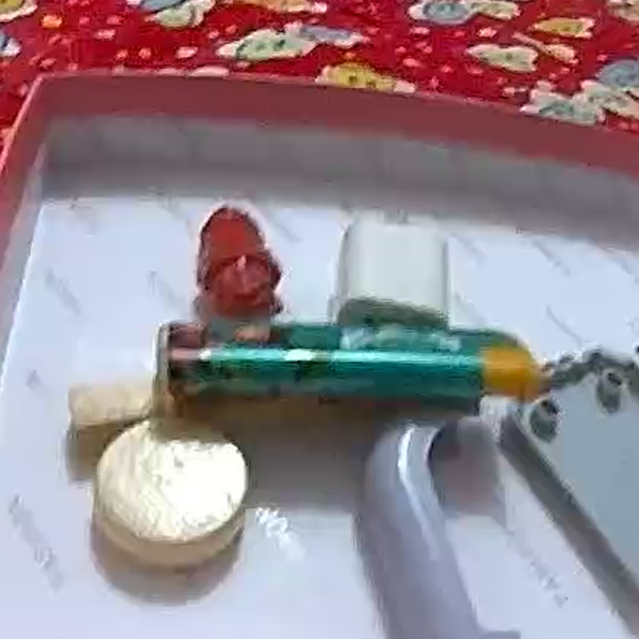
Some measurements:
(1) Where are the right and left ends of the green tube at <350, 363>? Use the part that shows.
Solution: <540, 371> and <160, 362>
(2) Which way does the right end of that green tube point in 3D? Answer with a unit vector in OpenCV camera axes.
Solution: [0.99, 0.02, 0.16]
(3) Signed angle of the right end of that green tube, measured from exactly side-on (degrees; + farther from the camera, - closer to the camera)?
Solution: 12
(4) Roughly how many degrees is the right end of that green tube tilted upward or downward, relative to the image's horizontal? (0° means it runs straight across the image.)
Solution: Down by 1 degree
